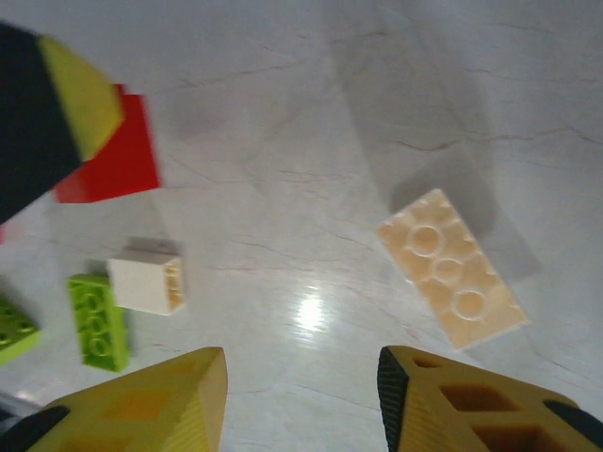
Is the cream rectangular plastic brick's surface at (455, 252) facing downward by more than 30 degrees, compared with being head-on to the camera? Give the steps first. Normal (right, down, forward): (-0.32, 0.26, -0.91)
Result: no
